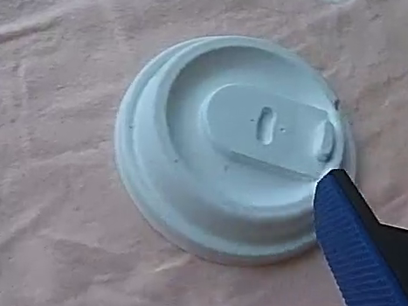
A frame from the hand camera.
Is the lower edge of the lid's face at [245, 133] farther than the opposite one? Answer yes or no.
No.
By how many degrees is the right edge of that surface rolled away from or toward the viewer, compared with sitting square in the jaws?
Away by 6 deg.
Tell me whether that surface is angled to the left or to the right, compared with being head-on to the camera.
Right.
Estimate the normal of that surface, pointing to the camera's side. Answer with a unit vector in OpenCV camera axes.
x=0.21, y=-0.44, z=-0.87
